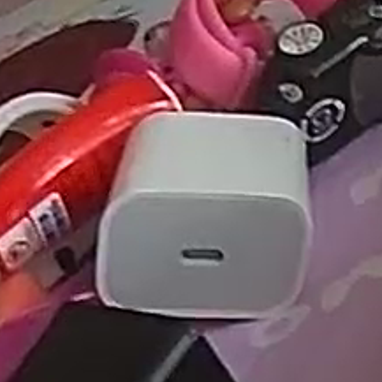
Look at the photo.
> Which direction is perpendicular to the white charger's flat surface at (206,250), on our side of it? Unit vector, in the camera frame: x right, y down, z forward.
[-0.09, 0.36, -0.93]
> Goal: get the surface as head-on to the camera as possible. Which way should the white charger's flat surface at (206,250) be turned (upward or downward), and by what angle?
turn it upward by 24°
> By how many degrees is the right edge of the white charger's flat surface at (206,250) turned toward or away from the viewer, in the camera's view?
toward the viewer by 4°
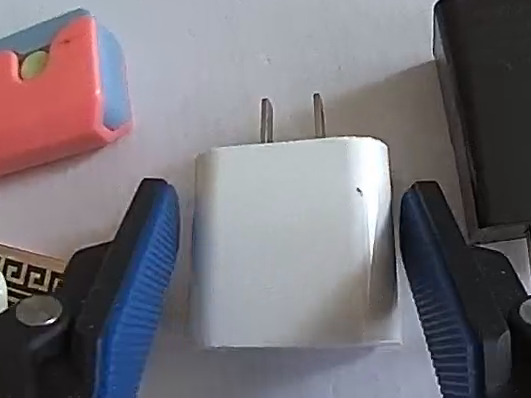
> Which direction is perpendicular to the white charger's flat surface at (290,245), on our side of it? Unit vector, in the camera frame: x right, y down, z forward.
[-0.17, -0.19, -0.97]
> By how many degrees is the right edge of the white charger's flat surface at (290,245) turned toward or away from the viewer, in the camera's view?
toward the viewer by 8°
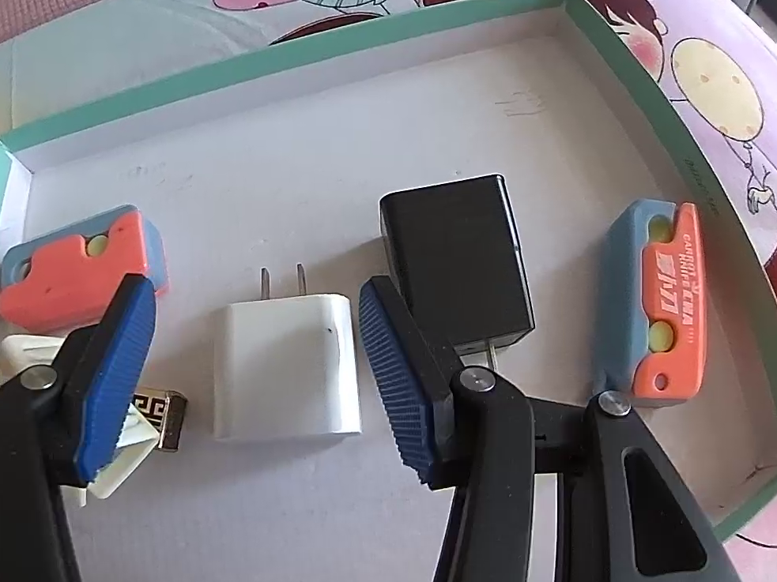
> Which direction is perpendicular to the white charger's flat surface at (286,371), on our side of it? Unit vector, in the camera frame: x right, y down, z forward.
[0.01, -0.31, -0.95]
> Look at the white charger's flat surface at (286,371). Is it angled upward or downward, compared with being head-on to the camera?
upward
